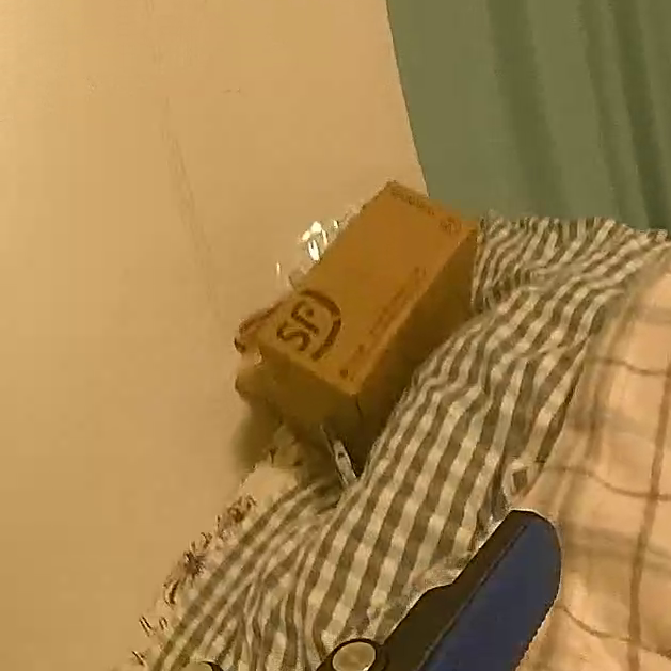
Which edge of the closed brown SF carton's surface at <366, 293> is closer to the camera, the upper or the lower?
The lower edge
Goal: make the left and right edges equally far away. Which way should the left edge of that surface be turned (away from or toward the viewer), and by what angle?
Turn it toward the viewer by 4°
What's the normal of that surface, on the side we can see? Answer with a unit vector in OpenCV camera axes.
[-0.11, -0.56, -0.82]
